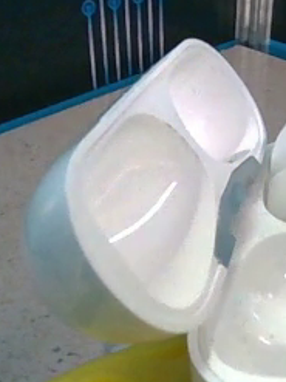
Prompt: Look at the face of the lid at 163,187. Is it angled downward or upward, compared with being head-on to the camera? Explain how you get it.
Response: Normal (right, down, forward): x=0.70, y=-0.48, z=-0.53
Result: up

